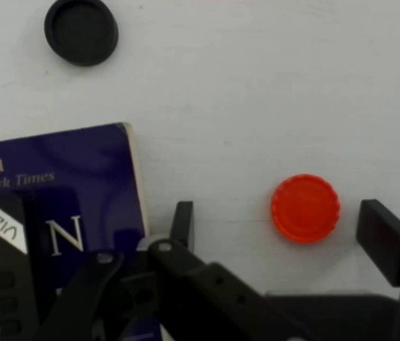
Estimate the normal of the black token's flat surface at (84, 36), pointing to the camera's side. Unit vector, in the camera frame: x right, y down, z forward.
(0.02, -0.04, -1.00)
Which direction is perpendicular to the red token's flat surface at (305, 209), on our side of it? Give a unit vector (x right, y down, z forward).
(-0.05, -0.07, -1.00)
